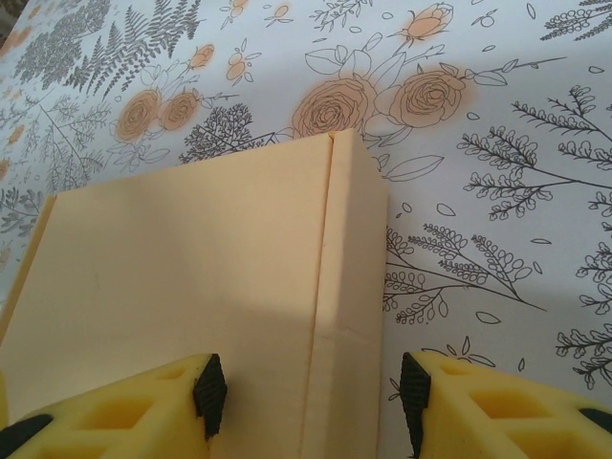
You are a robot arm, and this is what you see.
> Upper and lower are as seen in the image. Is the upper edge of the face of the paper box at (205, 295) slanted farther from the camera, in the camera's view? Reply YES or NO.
YES
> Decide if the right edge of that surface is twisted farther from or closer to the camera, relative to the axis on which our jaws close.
closer
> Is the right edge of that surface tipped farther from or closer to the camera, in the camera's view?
closer
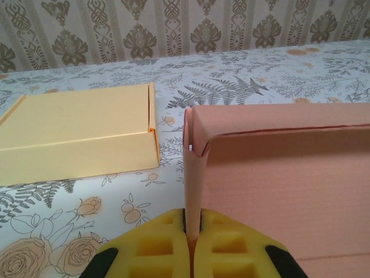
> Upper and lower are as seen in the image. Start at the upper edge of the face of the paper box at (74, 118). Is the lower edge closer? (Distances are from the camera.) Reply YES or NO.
YES
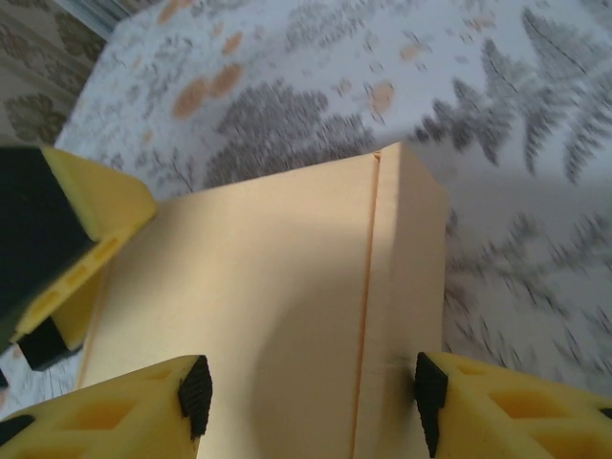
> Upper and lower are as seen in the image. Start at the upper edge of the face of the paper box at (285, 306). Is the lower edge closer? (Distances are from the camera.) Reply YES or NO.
YES
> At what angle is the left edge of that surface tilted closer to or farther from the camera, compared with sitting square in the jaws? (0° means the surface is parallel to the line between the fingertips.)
farther by 33°
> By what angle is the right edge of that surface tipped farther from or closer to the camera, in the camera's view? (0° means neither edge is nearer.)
closer by 37°
